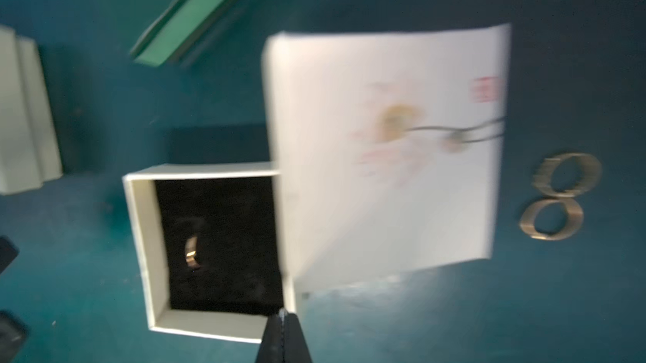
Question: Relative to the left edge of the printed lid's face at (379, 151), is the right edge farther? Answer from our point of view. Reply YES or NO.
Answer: YES

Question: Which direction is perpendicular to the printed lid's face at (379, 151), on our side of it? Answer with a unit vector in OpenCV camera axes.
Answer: (0.35, 0.13, -0.93)

